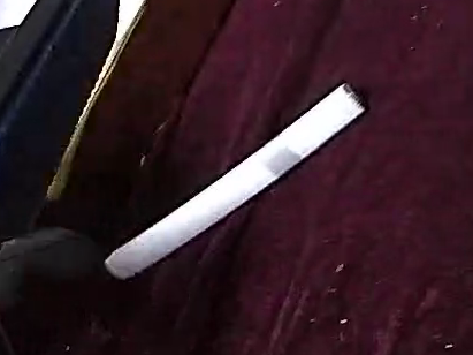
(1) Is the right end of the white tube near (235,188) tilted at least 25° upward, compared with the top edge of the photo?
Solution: yes
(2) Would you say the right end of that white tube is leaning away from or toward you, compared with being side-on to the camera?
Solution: toward
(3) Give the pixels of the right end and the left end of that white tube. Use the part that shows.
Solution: (357,95) and (108,273)
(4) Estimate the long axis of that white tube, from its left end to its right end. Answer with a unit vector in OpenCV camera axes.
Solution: [0.72, -0.57, -0.40]
